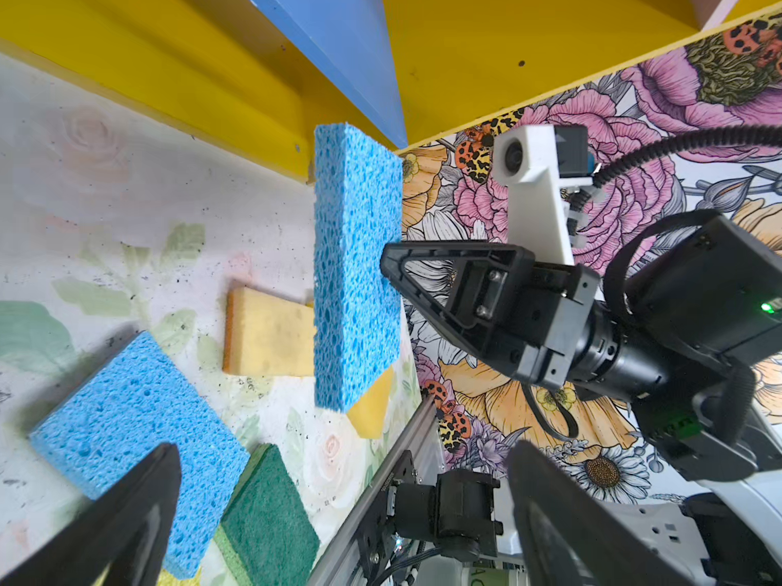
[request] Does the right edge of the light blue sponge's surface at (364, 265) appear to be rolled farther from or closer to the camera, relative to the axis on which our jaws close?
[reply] Farther
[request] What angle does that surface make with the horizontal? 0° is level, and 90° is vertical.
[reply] 14°
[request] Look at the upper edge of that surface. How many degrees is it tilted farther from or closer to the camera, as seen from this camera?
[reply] 6° closer
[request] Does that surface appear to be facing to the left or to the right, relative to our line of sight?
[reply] Right
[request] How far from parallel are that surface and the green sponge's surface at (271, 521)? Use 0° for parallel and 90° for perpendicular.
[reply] 14°
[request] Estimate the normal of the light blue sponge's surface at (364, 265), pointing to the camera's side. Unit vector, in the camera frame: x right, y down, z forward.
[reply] (0.93, 0.08, -0.35)
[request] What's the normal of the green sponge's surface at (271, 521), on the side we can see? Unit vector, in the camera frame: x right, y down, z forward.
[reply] (0.92, -0.16, -0.35)
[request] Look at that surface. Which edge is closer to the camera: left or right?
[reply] Left
